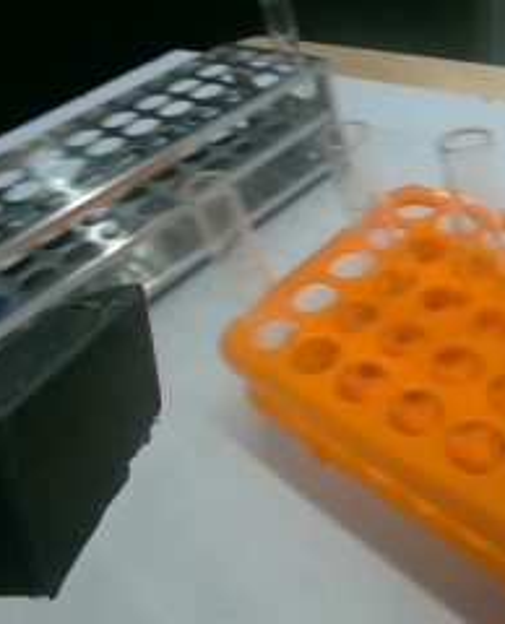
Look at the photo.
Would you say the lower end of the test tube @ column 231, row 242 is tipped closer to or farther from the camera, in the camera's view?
Farther.
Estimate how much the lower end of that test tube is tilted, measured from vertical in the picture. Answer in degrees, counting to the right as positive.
26
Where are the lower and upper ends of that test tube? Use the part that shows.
column 263, row 308 and column 198, row 173
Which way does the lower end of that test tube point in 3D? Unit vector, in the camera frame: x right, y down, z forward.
x=0.33, y=0.67, z=0.66
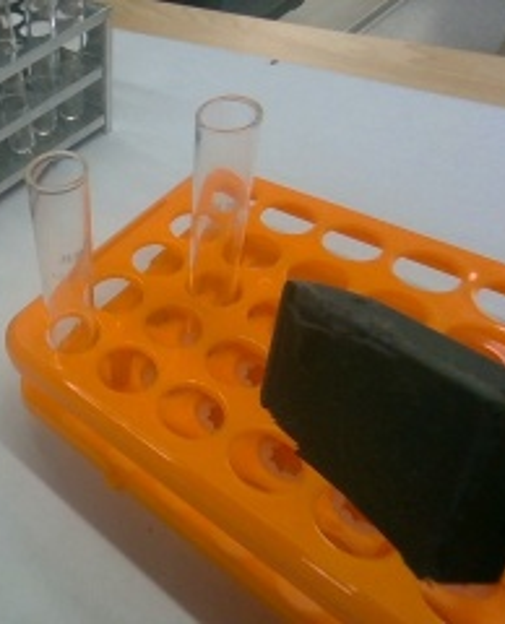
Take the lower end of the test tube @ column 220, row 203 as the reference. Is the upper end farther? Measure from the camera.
No.
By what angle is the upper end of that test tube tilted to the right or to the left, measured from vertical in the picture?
Right by 6°.
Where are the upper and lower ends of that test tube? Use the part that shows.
column 231, row 96 and column 210, row 302
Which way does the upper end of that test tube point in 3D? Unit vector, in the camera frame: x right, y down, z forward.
x=0.11, y=-0.57, z=-0.81
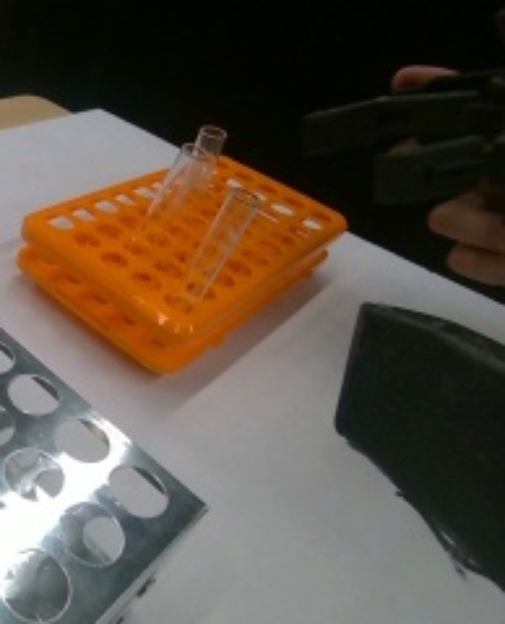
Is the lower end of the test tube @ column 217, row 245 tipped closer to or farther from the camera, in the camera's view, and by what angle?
Farther by 29°.
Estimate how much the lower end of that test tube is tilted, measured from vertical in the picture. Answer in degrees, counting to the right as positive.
-31
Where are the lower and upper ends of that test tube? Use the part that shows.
column 187, row 296 and column 249, row 191
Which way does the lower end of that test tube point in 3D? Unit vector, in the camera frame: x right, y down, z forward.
x=-0.47, y=0.71, z=0.53
